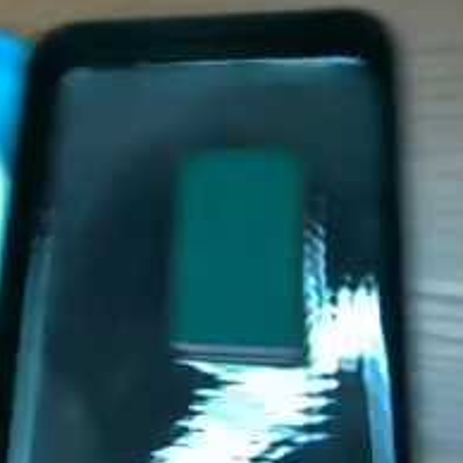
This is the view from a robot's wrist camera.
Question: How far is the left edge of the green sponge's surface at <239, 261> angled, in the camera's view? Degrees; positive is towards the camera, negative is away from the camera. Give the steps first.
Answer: Normal (right, down, forward): (-0.14, -0.26, -0.96)
Result: -8

